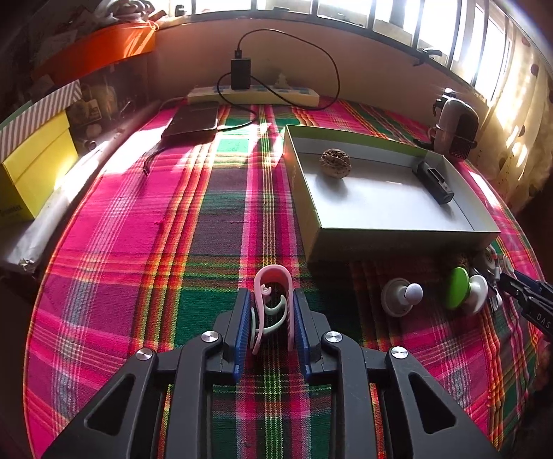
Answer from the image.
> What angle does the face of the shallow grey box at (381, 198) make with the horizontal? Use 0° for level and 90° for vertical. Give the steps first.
Normal (right, down, forward): [0.09, -0.63, -0.77]
Up: [0.09, -0.65, -0.76]
Result: 1°
